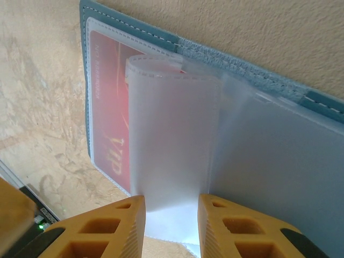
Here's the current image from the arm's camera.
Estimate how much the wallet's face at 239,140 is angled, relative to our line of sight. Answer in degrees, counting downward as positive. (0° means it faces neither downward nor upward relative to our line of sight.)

26

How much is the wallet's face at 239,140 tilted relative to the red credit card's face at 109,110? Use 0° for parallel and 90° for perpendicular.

3 degrees

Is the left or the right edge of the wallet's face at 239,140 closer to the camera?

right

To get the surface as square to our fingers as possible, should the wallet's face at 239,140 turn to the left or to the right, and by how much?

turn it right by 33 degrees

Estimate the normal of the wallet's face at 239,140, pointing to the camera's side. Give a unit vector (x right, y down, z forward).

[-0.56, 0.37, -0.74]

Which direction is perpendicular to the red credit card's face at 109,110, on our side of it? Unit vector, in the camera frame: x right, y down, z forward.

[-0.59, 0.38, -0.71]

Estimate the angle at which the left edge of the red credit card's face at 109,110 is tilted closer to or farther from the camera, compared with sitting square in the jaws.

farther by 36 degrees

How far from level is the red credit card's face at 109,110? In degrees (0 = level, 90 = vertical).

2 degrees

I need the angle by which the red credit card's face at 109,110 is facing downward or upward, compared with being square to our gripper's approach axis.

down by 1 degree

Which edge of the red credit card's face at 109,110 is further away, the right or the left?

left

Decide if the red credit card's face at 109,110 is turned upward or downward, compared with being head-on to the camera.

down

